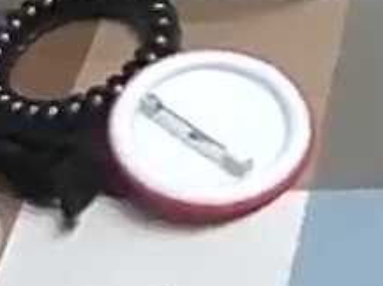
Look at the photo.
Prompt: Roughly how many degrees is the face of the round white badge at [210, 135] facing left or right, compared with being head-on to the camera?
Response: 3 deg left.

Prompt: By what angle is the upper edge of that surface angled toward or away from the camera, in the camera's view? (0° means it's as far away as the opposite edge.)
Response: 36 deg away from the camera.

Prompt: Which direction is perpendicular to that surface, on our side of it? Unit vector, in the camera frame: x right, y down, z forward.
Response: x=-0.05, y=-0.59, z=-0.81

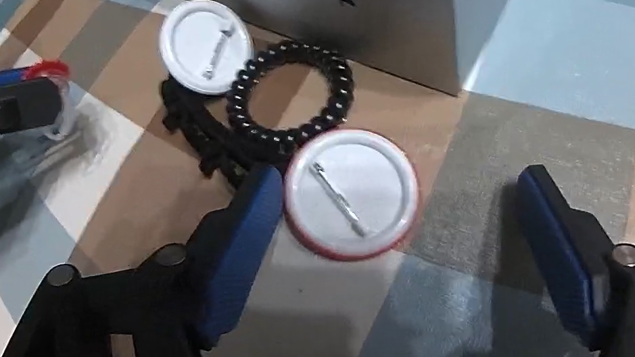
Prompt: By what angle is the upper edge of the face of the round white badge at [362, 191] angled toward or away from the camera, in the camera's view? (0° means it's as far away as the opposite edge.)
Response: 12 deg away from the camera.

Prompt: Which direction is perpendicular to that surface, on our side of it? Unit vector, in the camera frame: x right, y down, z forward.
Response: x=-0.09, y=-0.24, z=-0.97

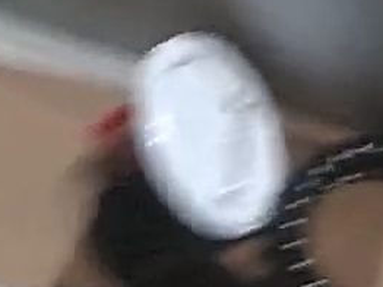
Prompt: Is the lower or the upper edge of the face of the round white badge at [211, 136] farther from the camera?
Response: The upper edge.

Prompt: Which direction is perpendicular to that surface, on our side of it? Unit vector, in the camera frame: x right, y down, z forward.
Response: x=0.71, y=-0.34, z=-0.62

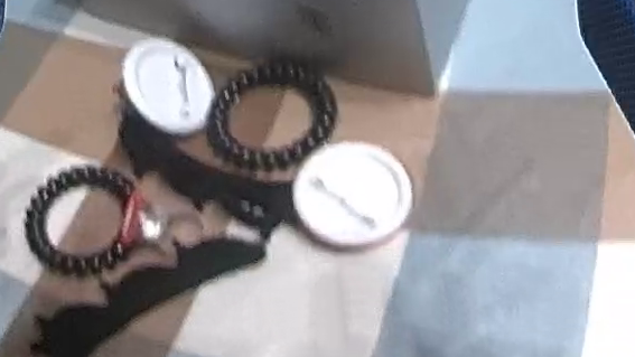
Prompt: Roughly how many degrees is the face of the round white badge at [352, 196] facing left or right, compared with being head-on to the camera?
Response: 5 deg right.

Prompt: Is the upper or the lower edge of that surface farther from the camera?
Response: The upper edge.

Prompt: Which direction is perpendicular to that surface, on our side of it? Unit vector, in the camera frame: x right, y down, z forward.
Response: x=0.04, y=-0.31, z=-0.95

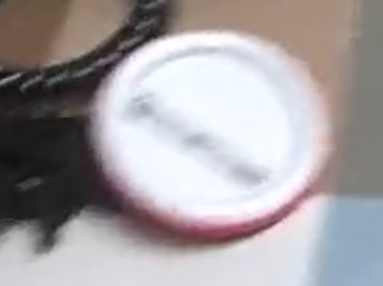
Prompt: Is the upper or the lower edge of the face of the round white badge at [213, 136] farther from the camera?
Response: The upper edge.

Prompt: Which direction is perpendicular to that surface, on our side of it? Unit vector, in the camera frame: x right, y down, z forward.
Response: x=0.06, y=-0.49, z=-0.87

